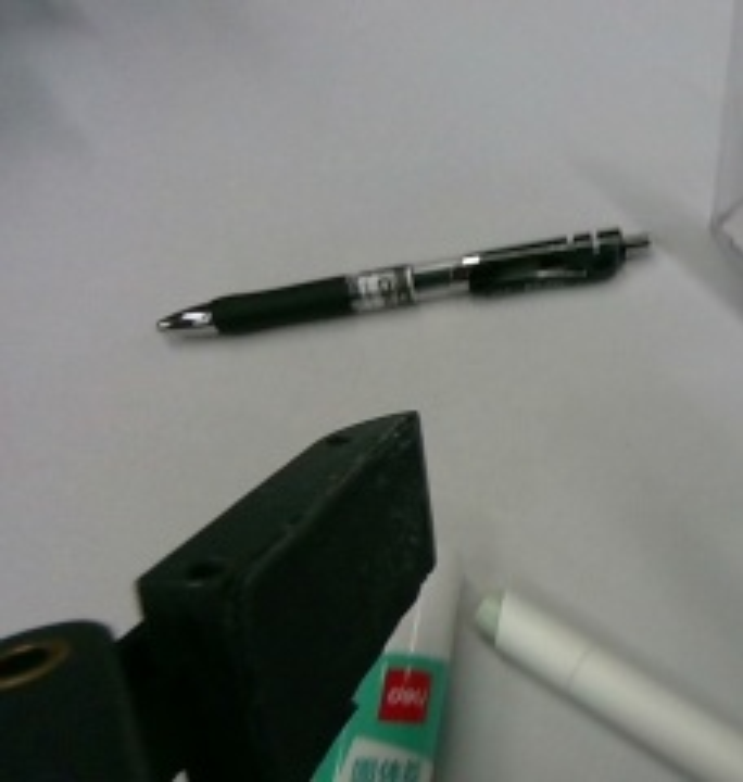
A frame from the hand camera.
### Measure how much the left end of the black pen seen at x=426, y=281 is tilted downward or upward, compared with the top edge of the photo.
down by 9 degrees

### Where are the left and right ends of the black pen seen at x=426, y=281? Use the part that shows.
x=156, y=323 and x=648, y=247

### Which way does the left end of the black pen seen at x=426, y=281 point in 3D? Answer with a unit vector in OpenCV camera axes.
(-0.96, 0.19, 0.22)

